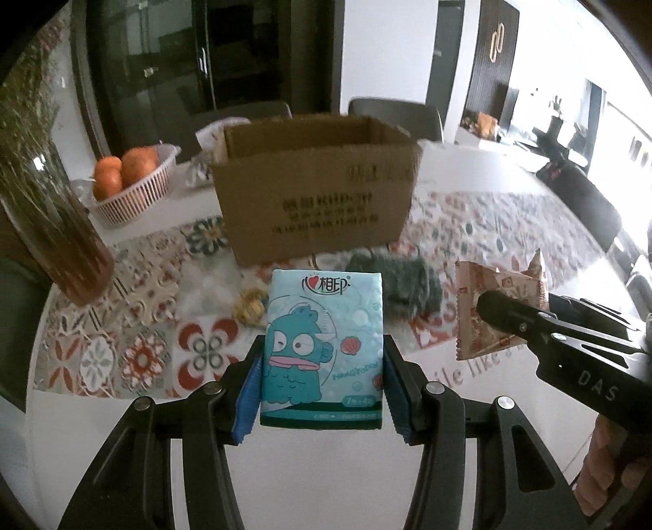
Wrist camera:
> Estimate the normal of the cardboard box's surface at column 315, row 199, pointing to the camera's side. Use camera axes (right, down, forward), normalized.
[0.25, 0.75, -0.61]
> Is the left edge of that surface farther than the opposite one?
no
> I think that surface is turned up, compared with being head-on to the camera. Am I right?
no
